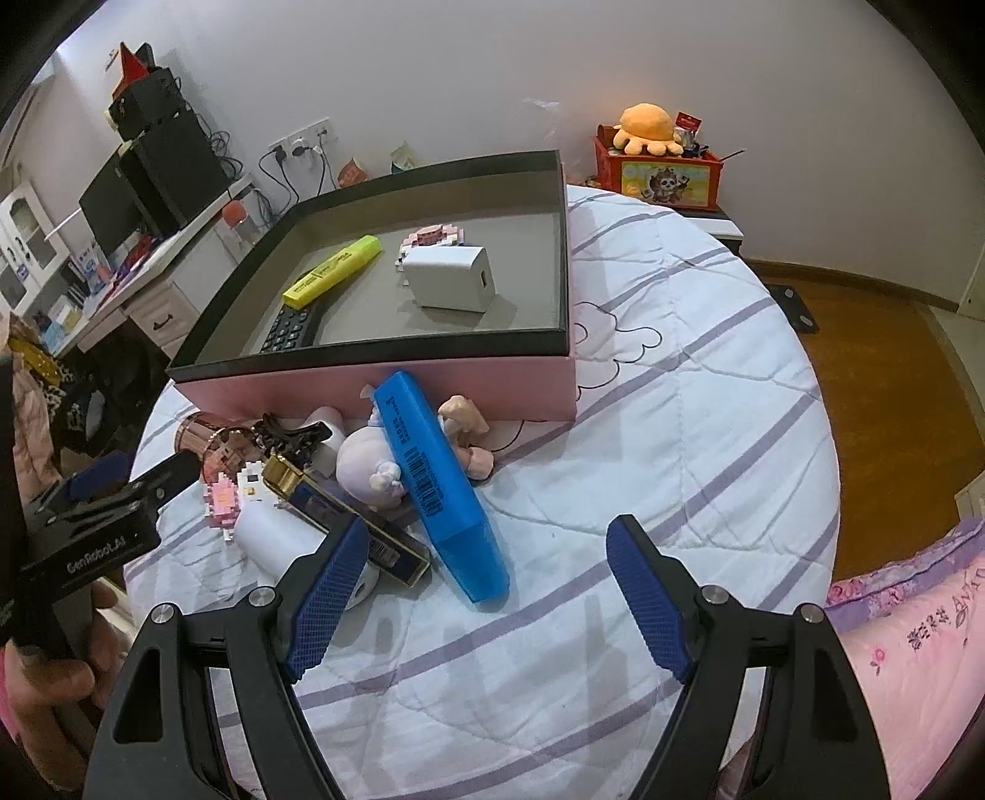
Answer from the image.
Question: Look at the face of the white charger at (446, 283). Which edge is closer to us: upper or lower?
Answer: Upper

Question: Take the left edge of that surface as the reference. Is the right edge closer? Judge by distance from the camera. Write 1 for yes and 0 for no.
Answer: 1

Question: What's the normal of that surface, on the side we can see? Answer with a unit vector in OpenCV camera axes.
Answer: x=-0.34, y=0.79, z=-0.51

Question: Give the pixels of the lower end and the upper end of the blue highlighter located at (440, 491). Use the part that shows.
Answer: (495, 606) and (389, 374)

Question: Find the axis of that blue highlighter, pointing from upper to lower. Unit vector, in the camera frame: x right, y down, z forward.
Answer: x=0.44, y=0.84, z=-0.32

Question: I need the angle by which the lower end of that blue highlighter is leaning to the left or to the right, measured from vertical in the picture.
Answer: 25° right

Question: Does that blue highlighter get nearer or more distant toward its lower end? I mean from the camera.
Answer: Nearer

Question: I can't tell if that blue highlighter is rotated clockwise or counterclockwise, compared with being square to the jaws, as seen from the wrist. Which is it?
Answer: CCW

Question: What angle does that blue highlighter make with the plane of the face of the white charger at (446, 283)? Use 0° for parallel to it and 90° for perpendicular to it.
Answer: 43°

